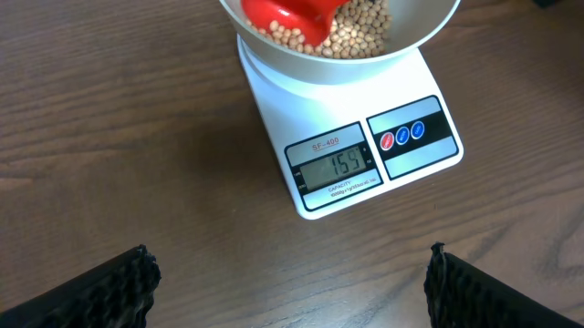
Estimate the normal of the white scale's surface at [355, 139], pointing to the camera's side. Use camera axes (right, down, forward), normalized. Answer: [0.07, -0.14, -0.99]
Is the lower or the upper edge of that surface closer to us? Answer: lower
